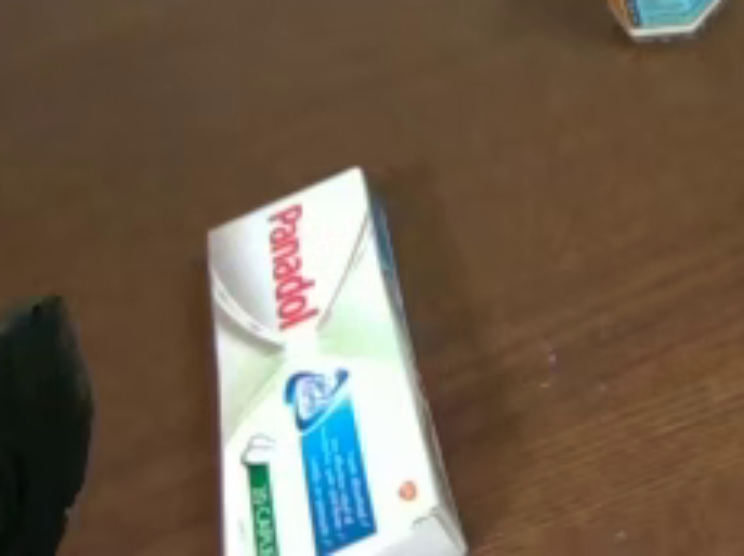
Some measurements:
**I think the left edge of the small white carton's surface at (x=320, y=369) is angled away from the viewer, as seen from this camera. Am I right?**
yes

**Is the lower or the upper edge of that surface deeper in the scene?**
upper

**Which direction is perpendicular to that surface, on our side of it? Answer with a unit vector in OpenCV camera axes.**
(-0.39, -0.60, -0.70)

